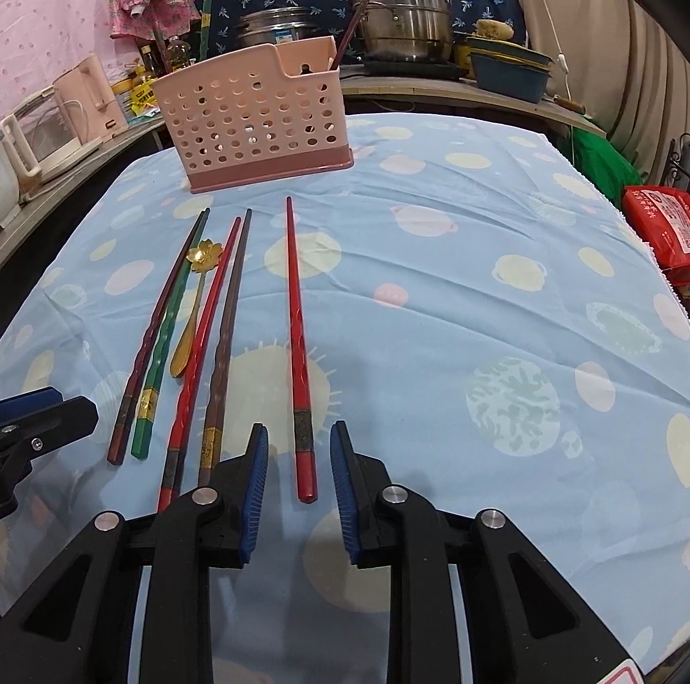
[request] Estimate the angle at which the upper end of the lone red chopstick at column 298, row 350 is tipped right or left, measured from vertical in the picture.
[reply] 4 deg left
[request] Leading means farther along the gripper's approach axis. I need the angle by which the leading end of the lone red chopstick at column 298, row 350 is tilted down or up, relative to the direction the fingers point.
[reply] 39 deg up
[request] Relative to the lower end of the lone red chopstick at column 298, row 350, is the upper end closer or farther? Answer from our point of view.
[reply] farther
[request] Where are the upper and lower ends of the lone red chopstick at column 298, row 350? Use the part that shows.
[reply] column 288, row 197 and column 308, row 503
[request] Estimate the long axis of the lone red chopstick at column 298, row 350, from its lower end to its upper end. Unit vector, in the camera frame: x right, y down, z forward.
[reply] x=-0.14, y=-0.78, z=0.61
